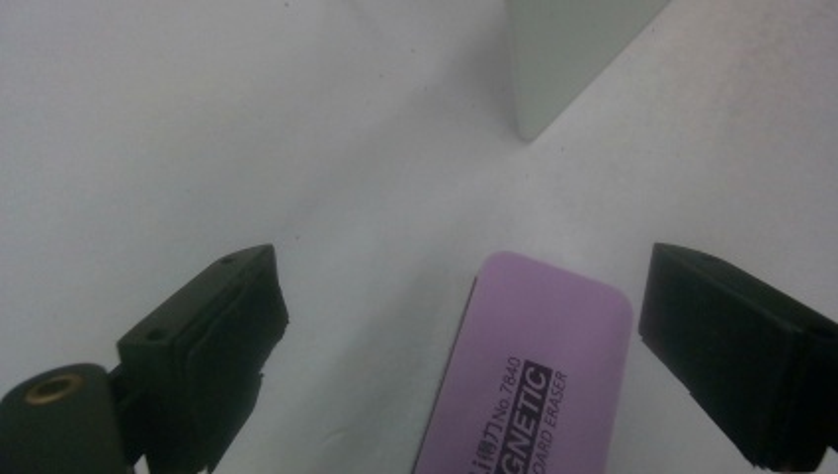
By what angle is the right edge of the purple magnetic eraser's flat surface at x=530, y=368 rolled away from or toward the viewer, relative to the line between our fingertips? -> away from the viewer by 1°
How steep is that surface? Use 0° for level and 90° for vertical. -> 1°
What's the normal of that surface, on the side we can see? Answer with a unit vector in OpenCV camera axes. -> (0.02, -0.34, -0.94)
